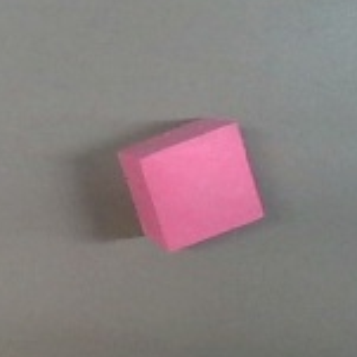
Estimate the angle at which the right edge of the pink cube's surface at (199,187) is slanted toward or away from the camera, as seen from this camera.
15° away from the camera.
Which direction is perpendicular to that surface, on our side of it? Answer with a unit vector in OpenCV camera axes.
(0.24, 0.08, -0.97)
